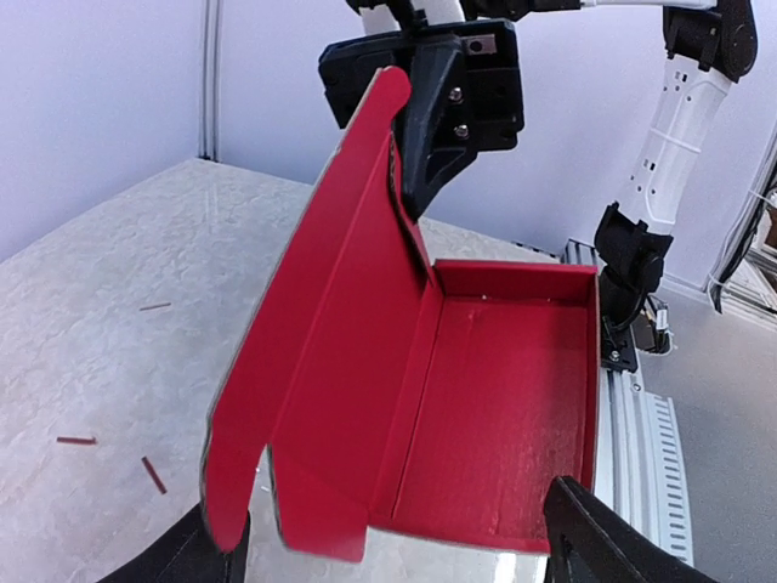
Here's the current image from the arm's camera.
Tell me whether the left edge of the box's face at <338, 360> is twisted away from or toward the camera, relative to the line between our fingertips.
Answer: Toward the camera.
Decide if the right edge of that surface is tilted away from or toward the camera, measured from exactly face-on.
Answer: Away from the camera.
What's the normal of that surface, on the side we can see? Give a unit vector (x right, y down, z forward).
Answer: (0.93, 0.03, -0.37)
